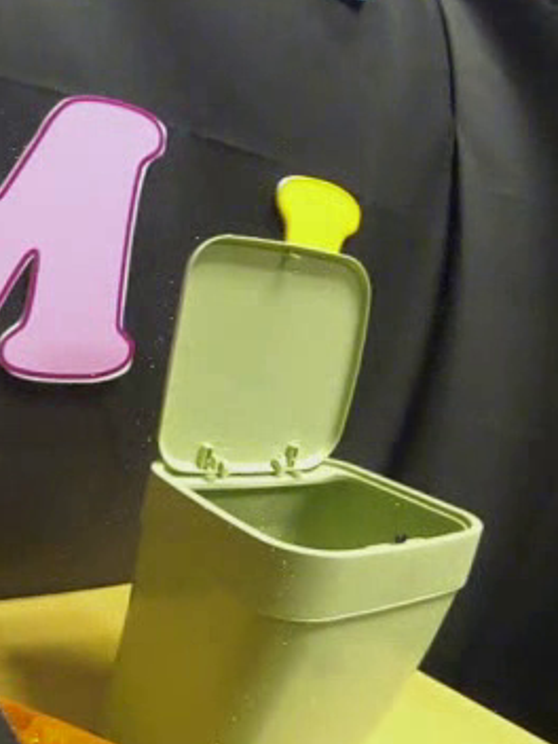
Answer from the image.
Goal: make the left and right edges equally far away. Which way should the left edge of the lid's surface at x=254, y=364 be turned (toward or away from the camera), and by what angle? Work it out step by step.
Normal (right, down, forward): (0.61, 0.20, -0.77)
Result: turn it away from the camera by 36 degrees
